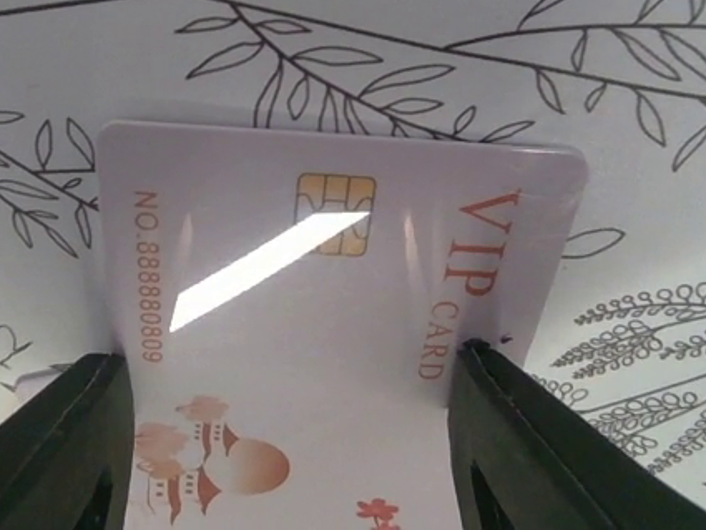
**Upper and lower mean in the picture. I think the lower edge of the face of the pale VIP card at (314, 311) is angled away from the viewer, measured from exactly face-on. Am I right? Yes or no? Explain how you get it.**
Normal (right, down, forward): x=0.03, y=0.64, z=-0.76
Result: yes

